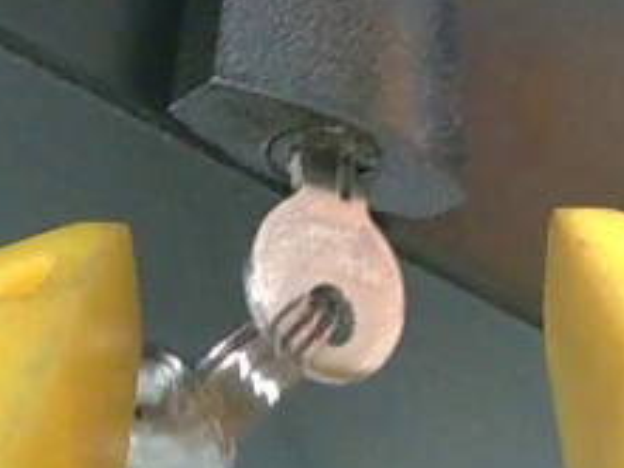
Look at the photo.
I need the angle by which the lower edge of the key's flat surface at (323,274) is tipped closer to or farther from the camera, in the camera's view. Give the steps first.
Normal (right, down, forward): [0.26, -0.14, -0.96]
Result: Closer to the camera by 6 degrees

